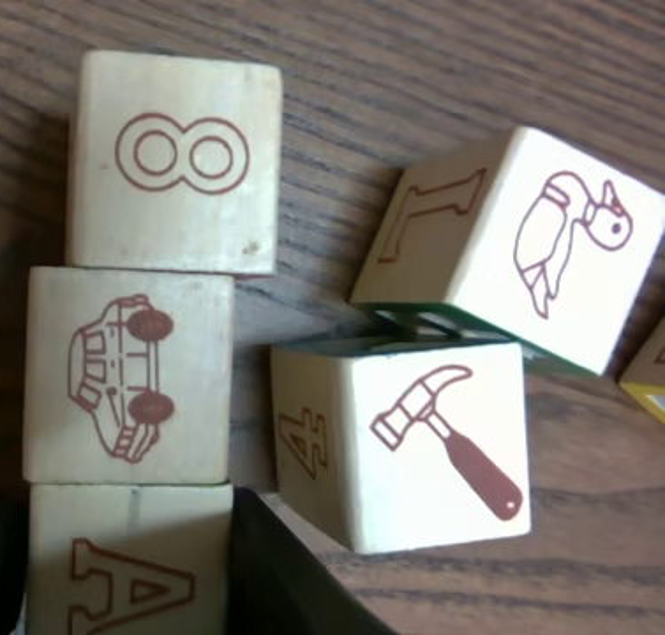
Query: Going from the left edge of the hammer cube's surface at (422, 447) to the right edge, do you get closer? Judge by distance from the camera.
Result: no
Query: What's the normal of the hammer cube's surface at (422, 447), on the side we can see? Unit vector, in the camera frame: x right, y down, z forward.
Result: x=0.44, y=0.01, z=-0.90
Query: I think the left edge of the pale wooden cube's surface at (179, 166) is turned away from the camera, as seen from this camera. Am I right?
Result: no
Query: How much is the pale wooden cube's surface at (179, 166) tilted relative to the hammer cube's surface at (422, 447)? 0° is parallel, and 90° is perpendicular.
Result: 2 degrees
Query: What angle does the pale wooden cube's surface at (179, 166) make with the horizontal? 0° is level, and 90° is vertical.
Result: 2 degrees
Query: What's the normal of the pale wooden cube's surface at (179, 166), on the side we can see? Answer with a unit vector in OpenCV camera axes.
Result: x=0.45, y=-0.02, z=-0.89
